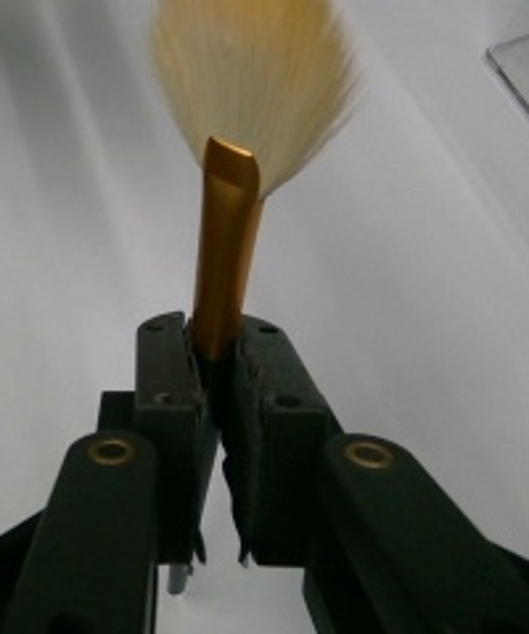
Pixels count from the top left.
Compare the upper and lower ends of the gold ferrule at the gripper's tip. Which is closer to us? the upper end
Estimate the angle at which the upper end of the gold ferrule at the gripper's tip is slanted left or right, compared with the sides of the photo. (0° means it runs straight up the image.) right by 9°
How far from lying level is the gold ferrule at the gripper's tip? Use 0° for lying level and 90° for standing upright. 50°
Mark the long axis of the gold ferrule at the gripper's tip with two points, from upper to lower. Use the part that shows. <242, 141> and <208, 361>
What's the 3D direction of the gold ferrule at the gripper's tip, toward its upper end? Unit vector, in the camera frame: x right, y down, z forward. [0.17, -0.88, -0.45]
